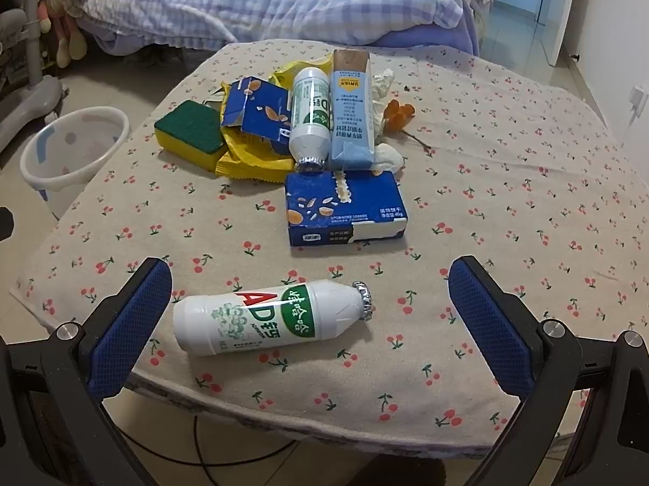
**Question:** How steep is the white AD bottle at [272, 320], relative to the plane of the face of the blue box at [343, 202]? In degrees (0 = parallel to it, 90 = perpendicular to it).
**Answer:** 2 deg

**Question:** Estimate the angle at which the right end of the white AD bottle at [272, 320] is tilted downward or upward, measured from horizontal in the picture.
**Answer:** Up by 9 deg

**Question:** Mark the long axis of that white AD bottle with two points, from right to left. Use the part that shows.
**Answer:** [371, 299] and [173, 331]

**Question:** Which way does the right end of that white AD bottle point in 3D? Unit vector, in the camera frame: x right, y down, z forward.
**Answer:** (0.96, -0.17, 0.20)

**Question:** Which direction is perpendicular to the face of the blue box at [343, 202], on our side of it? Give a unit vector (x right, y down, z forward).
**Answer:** (0.03, -0.59, -0.81)

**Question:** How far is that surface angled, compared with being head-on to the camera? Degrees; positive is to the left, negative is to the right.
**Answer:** -6

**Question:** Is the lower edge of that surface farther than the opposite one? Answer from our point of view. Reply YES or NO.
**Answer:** NO

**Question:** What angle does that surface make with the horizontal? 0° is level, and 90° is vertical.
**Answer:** 2 deg

